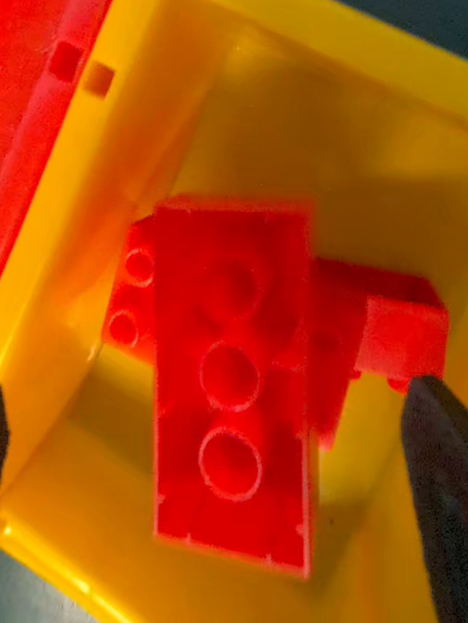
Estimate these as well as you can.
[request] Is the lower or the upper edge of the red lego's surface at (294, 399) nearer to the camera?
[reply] The upper edge
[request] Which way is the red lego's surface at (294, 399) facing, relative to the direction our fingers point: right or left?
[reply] Left
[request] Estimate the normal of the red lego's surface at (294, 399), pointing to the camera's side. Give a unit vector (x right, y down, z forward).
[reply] x=-0.15, y=0.33, z=-0.93
